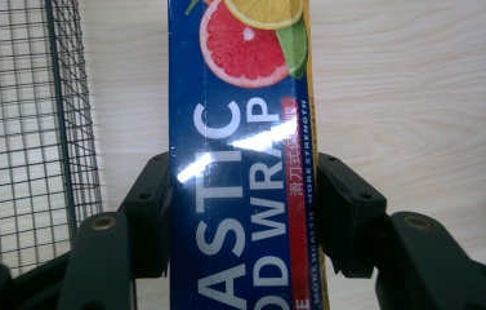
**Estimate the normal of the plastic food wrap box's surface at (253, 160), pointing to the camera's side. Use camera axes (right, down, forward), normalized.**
[0.09, -0.16, -0.98]

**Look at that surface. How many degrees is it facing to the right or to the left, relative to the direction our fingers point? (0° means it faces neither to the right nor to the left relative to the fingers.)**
Left by 1 degree.

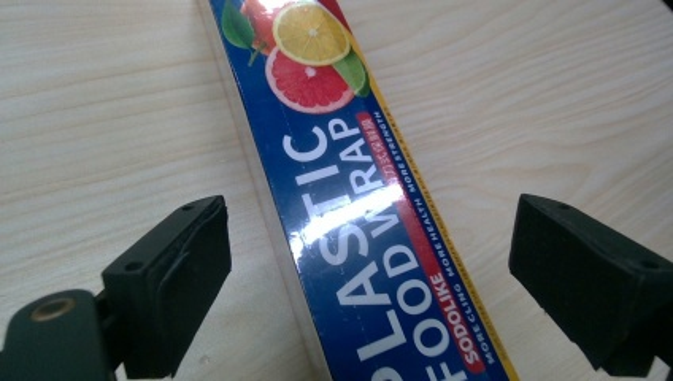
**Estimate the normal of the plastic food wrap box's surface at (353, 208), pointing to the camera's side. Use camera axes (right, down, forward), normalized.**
[0.12, -0.35, -0.93]

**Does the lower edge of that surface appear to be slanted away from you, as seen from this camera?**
No.

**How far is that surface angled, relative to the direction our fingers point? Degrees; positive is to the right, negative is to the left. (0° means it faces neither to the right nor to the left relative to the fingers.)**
9

